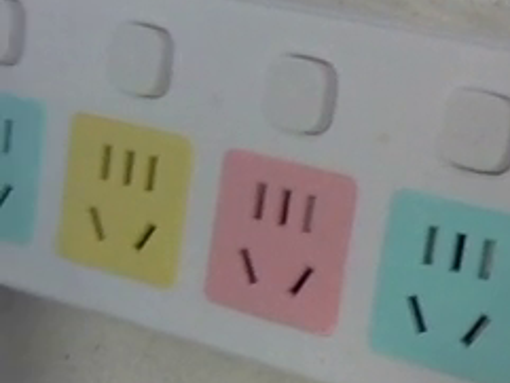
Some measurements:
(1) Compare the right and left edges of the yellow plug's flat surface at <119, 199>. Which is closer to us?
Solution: the right edge
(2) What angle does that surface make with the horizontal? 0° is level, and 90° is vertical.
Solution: 2°
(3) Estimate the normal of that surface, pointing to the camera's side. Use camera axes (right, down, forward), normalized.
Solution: (-0.66, -0.04, -0.75)
